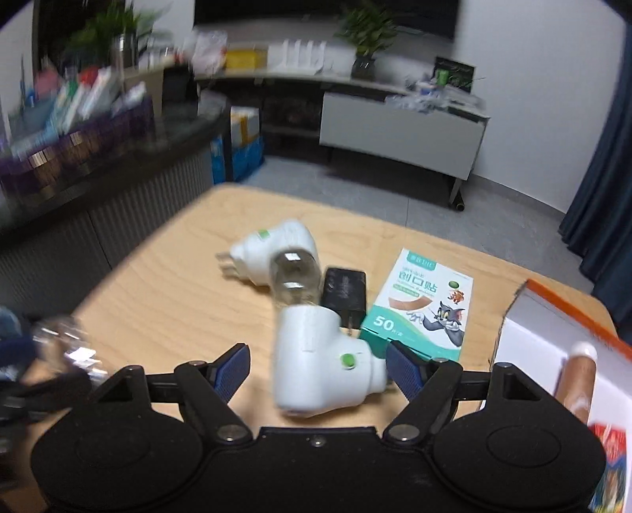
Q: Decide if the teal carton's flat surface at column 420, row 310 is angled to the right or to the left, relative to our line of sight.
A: right
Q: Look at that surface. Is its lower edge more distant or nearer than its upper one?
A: nearer
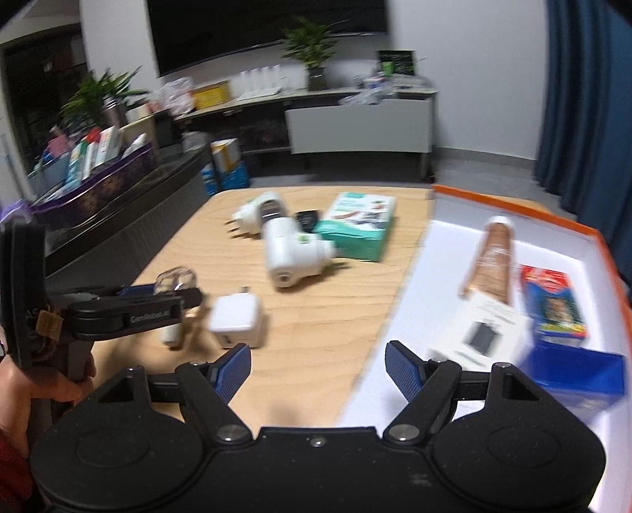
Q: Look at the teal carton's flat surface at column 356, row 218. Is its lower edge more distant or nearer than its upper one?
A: nearer
